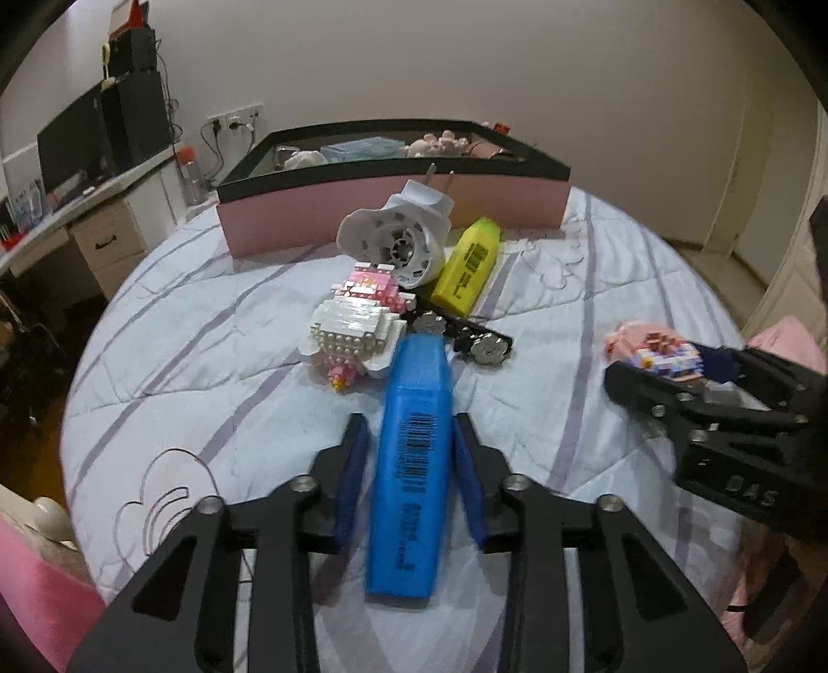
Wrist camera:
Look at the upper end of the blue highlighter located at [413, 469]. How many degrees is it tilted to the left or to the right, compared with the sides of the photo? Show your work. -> Ends: upper [424, 333]; lower [400, 601]
Result: 5° right
